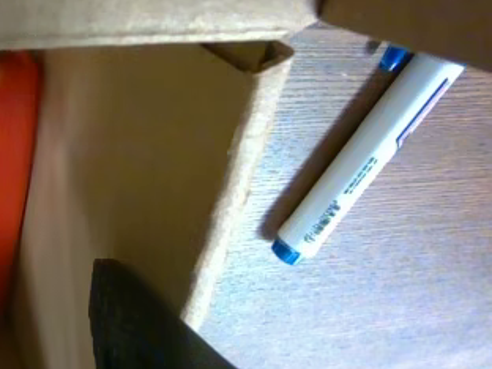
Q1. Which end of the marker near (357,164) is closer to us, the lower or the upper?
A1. Upper

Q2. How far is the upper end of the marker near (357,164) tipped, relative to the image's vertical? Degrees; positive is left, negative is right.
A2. -37

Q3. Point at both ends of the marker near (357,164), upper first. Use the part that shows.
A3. (439,57) and (283,261)

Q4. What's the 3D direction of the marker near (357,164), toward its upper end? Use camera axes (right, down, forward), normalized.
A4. (0.52, -0.81, -0.27)

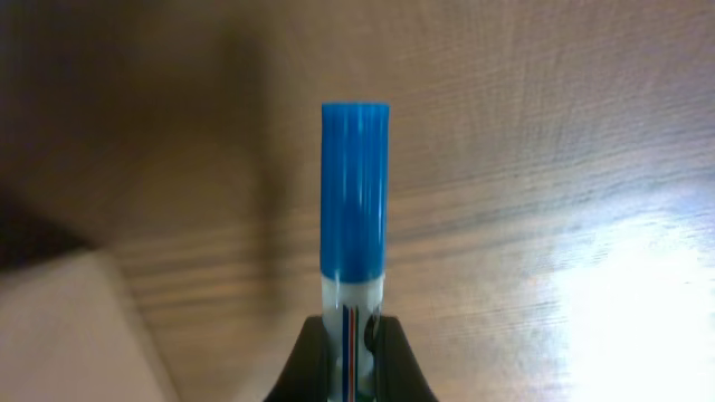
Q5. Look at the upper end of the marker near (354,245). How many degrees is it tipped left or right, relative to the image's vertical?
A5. 2 deg right

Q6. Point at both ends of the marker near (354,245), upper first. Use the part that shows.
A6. (359,102) and (348,401)

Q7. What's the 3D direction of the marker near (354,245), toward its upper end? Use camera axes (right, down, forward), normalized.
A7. (0.04, -1.00, -0.06)

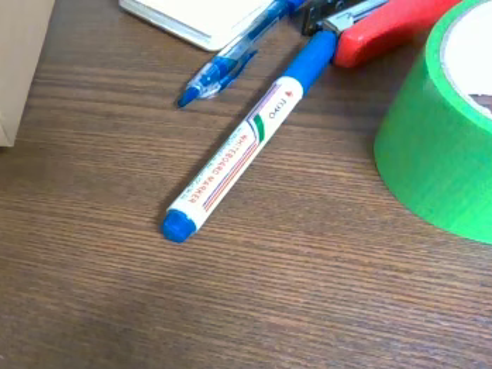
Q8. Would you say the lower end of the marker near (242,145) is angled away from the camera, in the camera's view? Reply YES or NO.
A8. NO

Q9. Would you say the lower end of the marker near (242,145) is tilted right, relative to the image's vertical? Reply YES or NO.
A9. NO

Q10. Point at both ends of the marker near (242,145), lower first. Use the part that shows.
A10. (166,238) and (335,33)

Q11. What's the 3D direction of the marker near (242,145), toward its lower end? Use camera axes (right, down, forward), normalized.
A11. (-0.49, 0.66, -0.57)

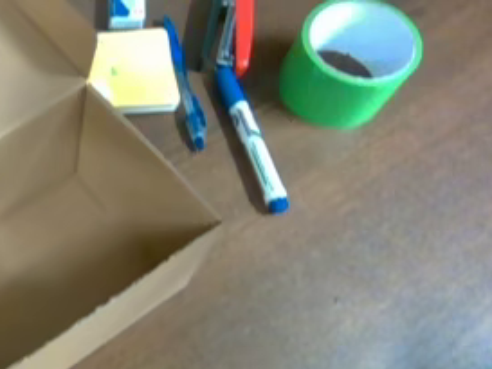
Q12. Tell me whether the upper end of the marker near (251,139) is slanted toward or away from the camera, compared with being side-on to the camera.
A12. Away

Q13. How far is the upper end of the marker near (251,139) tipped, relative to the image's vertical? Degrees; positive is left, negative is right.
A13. 24

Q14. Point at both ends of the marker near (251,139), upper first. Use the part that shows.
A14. (218,65) and (283,211)

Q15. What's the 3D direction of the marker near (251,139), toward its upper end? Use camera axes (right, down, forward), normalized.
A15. (-0.36, -0.82, 0.44)

